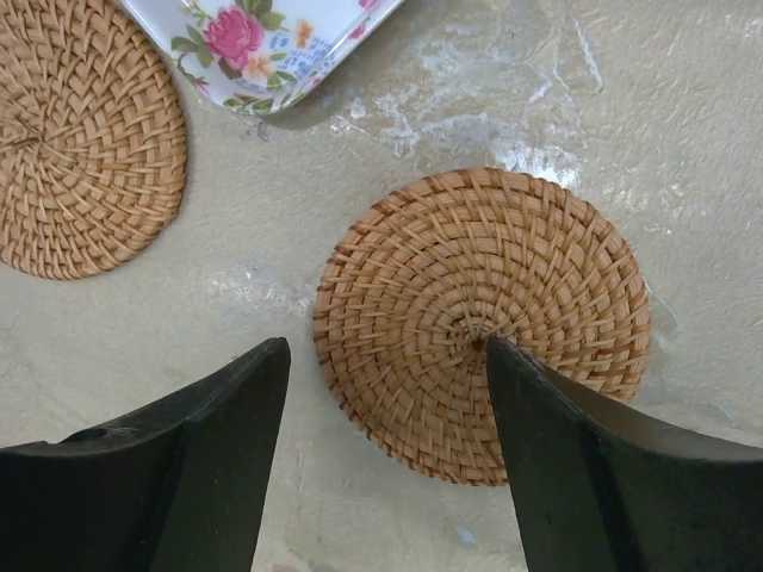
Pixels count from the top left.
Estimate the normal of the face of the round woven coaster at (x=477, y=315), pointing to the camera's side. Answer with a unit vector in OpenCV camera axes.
x=-0.18, y=0.20, z=-0.96
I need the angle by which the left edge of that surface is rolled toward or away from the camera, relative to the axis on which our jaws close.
away by 9°
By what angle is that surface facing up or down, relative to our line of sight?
down by 15°
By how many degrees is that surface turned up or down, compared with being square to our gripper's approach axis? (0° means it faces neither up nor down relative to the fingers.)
up by 38°
